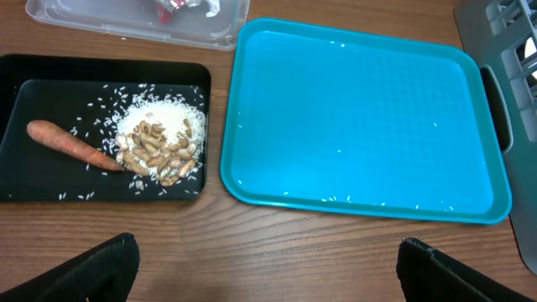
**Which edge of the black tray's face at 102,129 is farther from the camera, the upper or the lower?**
the upper edge

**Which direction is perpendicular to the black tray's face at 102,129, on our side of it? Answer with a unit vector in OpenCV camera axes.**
x=0.12, y=-0.34, z=-0.93

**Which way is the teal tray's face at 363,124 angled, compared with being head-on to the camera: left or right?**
right

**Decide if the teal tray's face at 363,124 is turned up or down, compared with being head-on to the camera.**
up

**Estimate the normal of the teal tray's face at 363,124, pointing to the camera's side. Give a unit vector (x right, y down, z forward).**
x=0.12, y=-0.35, z=-0.93

